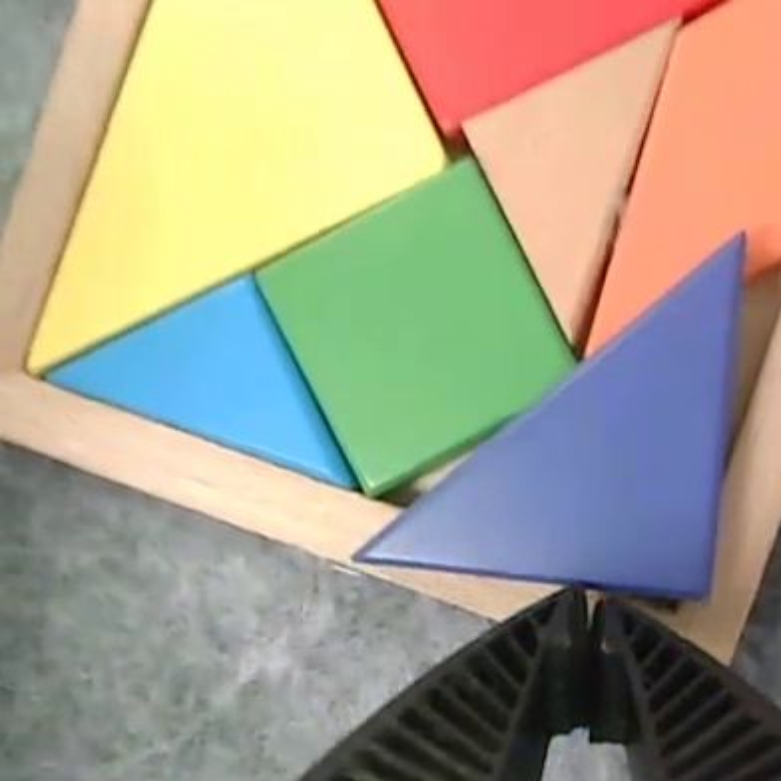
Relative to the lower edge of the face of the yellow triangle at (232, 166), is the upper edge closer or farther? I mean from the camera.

farther

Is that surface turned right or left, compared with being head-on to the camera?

left

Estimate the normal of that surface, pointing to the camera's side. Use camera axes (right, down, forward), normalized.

(-0.34, -0.08, -0.94)

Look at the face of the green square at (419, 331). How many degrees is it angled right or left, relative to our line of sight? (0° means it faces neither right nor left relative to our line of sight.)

left by 19°

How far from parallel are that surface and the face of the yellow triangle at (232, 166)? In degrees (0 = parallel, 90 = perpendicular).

0°

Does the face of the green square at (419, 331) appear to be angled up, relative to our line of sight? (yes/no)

yes

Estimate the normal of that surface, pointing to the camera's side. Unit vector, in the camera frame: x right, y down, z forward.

(-0.34, -0.08, -0.94)

